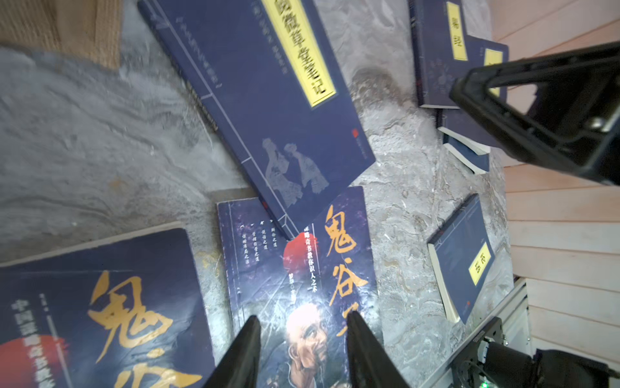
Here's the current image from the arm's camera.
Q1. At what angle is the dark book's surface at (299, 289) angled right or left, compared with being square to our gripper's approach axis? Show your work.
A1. Normal (right, down, forward): [0.53, -0.08, -0.85]
Fingers: [-0.02, -0.43, 0.90]
Result: Right by 35°.

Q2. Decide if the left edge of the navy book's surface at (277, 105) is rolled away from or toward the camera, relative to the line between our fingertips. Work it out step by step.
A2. Normal (right, down, forward): [0.53, -0.12, -0.84]
Line between the fingertips: [1.00, 0.00, 0.02]
Result: Toward.

